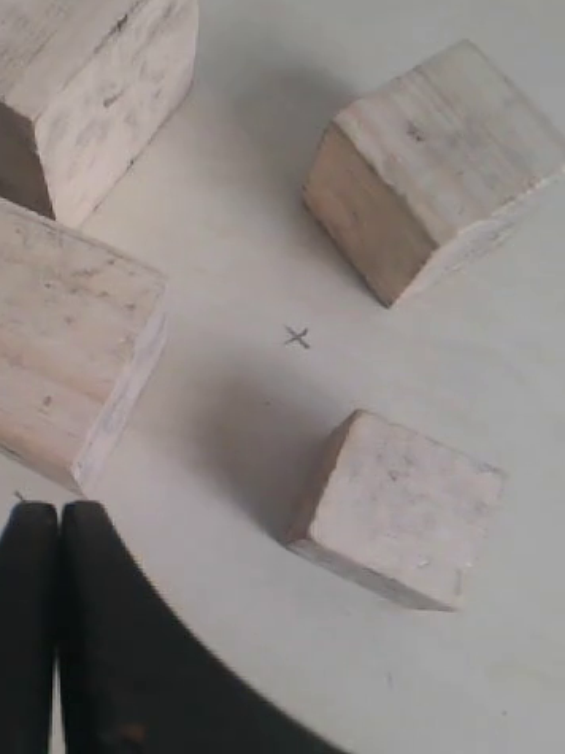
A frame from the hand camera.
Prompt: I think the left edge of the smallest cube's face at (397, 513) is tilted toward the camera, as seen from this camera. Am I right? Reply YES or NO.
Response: YES

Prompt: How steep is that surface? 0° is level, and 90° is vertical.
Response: 2°

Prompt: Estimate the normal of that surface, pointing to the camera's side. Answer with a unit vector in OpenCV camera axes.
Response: (0.12, -0.25, -0.96)

